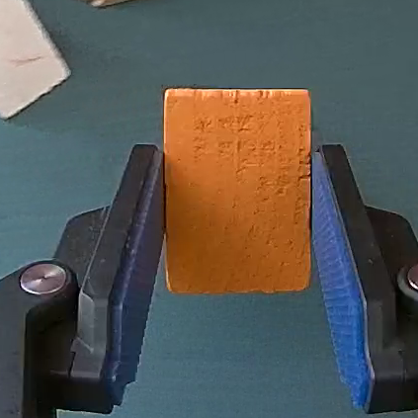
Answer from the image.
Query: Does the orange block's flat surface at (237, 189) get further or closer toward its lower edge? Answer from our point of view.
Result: further
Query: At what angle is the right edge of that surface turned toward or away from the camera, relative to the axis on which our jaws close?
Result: 0 degrees
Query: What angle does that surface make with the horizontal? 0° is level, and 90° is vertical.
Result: 41 degrees
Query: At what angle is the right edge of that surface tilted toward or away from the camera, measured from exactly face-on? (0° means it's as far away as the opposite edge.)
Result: 0 degrees
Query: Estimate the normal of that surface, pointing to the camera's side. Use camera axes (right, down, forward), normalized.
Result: x=-0.04, y=0.26, z=-0.96
